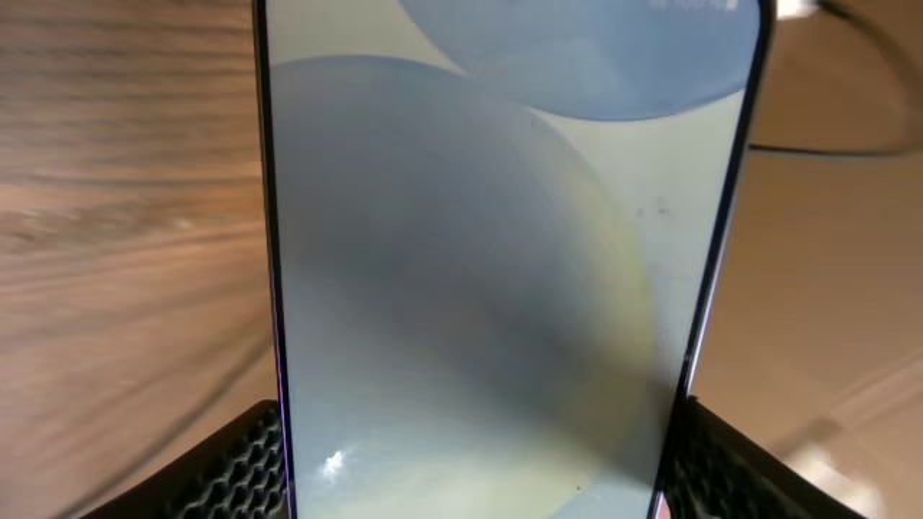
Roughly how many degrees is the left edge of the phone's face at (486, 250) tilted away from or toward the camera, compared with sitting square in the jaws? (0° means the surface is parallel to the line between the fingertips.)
0 deg
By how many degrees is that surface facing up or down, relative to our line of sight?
18 deg down
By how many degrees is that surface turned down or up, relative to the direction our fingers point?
7 deg up
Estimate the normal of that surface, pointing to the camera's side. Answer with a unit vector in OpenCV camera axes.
x=0.00, y=0.32, z=-0.95
